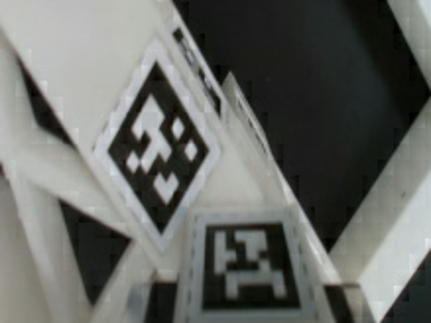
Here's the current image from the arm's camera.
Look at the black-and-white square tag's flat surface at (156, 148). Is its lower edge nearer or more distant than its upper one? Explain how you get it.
Normal (right, down, forward): (-0.04, 0.23, -0.97)
Result: more distant
